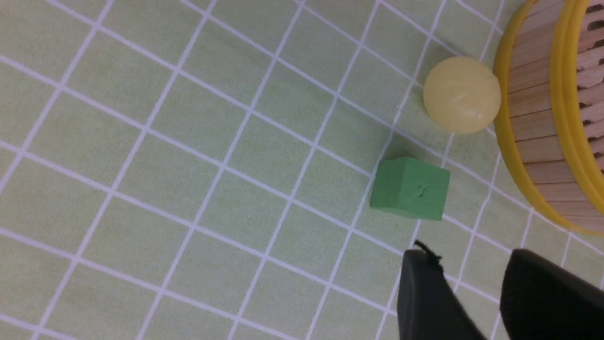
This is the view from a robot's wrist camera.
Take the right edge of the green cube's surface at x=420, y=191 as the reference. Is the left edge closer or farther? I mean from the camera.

closer

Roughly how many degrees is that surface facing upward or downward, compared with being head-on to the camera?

upward by 3°

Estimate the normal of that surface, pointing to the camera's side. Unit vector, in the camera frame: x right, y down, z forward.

x=0.36, y=-0.09, z=-0.93

